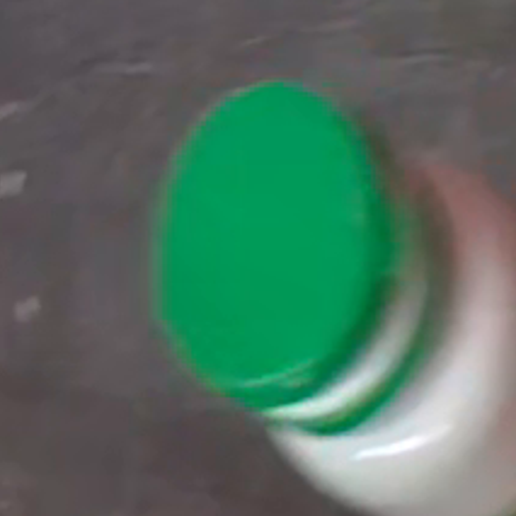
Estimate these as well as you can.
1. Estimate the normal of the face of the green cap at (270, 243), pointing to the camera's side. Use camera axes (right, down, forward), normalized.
(-0.67, -0.33, -0.67)
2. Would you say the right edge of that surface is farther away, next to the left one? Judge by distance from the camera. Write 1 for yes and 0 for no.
0
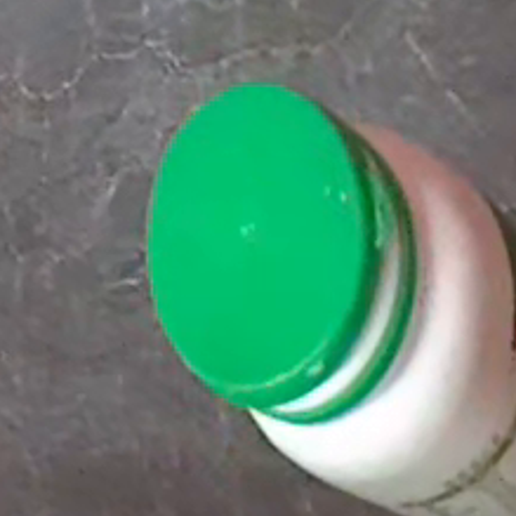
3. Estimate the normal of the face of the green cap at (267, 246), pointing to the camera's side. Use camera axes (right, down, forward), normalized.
(-0.57, -0.24, -0.78)
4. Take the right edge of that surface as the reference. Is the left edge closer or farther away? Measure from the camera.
farther away
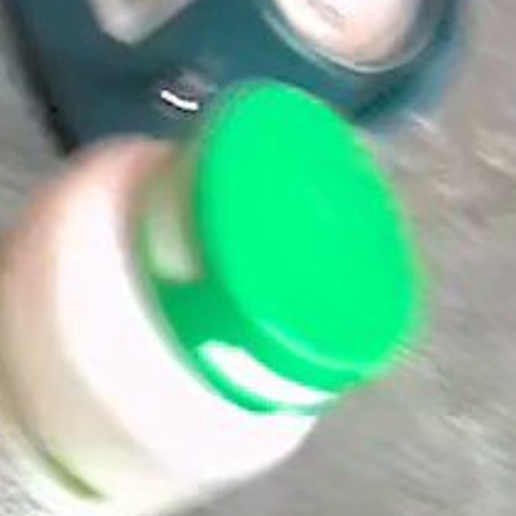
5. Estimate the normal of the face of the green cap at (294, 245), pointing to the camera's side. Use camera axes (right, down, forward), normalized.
(0.60, -0.38, -0.71)
